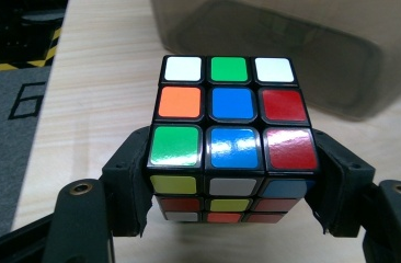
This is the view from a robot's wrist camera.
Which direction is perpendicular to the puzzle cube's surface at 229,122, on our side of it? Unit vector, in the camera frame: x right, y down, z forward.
x=-0.02, y=-0.50, z=-0.86
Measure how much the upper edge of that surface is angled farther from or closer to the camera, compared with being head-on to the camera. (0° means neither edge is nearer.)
32 deg farther.
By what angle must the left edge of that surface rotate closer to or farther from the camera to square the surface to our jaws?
0 deg.
